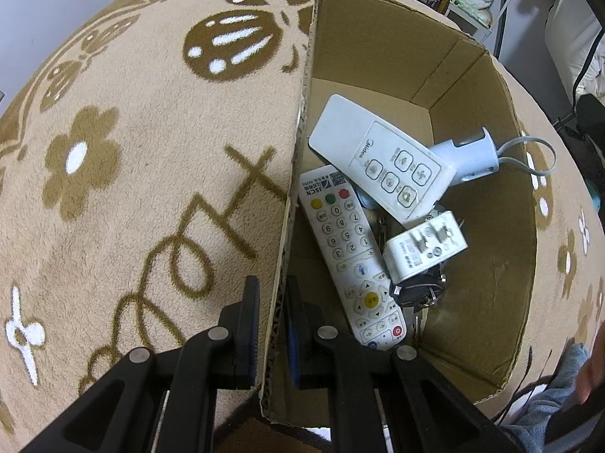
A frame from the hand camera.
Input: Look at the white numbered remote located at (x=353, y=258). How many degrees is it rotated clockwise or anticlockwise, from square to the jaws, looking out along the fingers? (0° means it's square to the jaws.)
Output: 23° anticlockwise.
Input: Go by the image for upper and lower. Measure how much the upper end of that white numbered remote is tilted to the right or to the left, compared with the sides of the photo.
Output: 20° to the left.
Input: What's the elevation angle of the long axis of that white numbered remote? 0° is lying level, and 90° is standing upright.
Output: 1°.
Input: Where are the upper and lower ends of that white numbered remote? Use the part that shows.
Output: (x=315, y=167) and (x=383, y=349)
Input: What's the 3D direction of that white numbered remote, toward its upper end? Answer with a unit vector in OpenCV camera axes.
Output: (-0.36, -0.93, 0.10)
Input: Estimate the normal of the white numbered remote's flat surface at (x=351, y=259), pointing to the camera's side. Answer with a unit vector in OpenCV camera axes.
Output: (0.12, -0.15, -0.98)
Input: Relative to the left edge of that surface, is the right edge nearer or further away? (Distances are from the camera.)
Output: Further away.
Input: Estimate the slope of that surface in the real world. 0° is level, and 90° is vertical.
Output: 2°.
